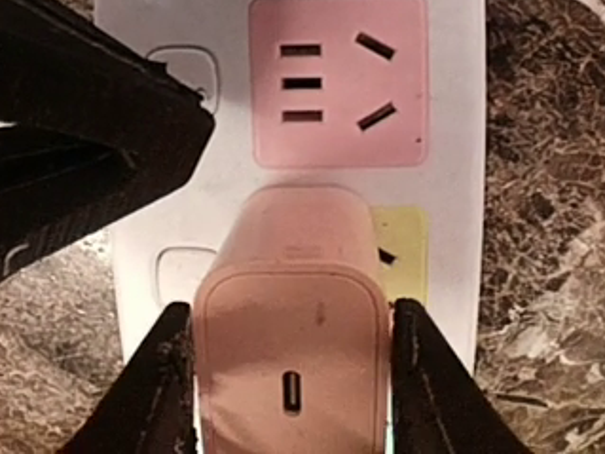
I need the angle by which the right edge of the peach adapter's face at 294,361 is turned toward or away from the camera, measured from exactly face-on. Toward the camera by 2°.
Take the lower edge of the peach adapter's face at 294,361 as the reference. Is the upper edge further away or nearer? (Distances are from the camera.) Nearer.
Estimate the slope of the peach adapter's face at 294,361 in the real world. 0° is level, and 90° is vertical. 7°.
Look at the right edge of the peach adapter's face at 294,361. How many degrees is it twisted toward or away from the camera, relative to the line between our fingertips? Toward the camera by 2°.
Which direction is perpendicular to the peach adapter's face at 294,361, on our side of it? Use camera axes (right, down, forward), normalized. x=-0.02, y=0.23, z=-0.97
